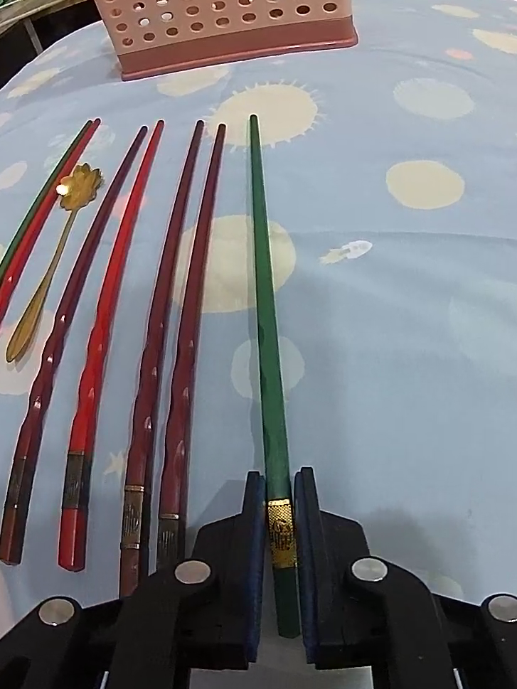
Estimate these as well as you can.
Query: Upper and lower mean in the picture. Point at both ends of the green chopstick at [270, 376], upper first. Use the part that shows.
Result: [252, 114] and [290, 637]
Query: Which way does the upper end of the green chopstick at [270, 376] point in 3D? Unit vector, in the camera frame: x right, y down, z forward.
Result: x=-0.05, y=-0.85, z=0.53
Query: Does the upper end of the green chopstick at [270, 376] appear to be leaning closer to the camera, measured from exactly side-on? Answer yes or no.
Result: No.
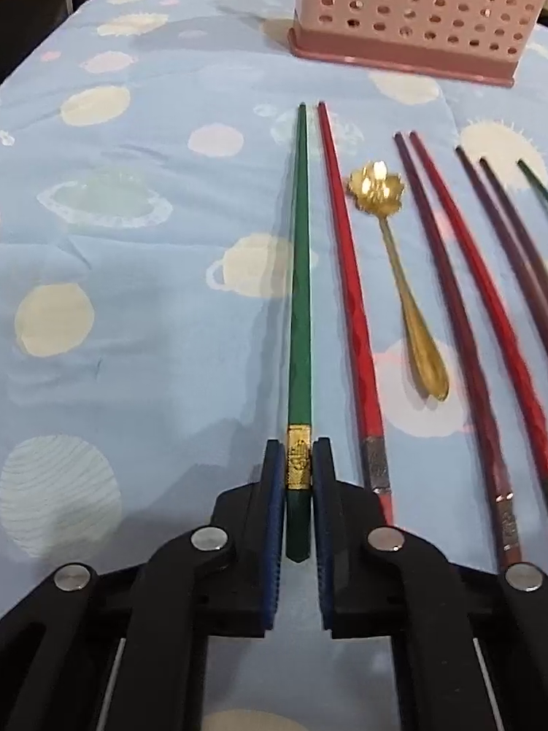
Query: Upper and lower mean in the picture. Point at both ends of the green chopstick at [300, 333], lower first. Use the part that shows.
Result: [298, 562] and [301, 103]
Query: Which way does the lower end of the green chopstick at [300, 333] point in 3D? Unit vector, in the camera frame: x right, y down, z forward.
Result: x=-0.04, y=0.83, z=-0.55
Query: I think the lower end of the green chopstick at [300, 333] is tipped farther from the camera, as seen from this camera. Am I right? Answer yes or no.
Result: No.
